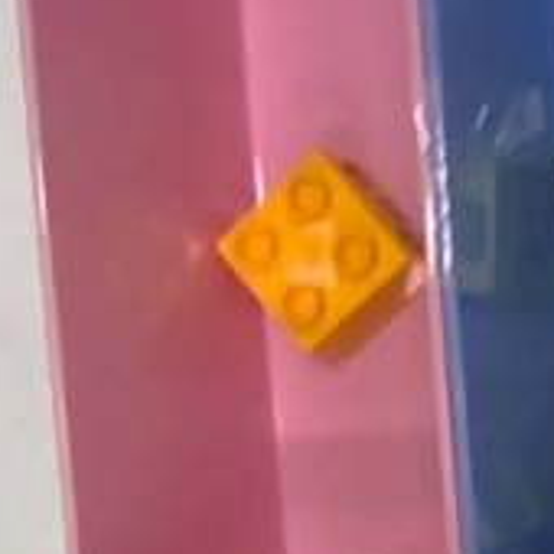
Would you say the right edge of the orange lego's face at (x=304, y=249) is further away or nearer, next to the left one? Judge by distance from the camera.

Nearer

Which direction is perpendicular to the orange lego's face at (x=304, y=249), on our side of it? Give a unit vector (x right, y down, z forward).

x=-0.51, y=-0.07, z=-0.86

